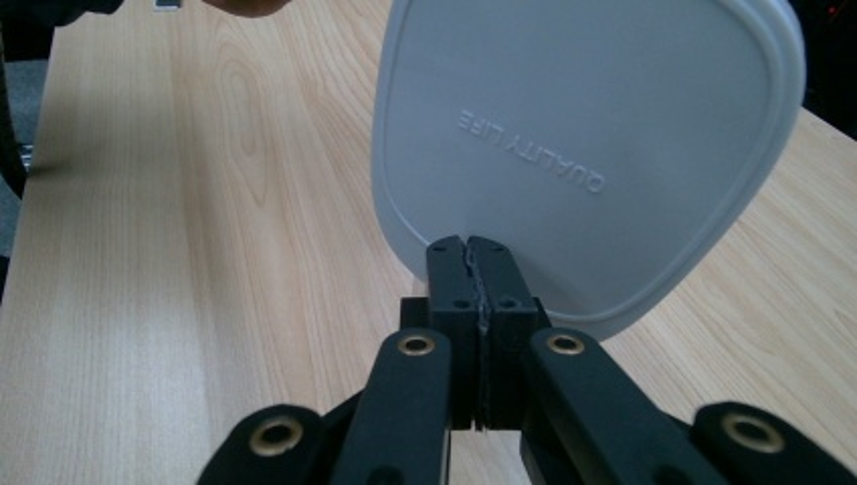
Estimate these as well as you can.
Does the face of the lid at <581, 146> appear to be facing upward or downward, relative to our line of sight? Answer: Down.
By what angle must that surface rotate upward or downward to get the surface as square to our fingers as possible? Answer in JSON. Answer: {"turn": "up", "degrees": 8}
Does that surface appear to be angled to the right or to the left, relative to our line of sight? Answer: Left.
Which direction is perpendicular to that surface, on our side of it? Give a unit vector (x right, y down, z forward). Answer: x=-0.51, y=0.37, z=-0.78
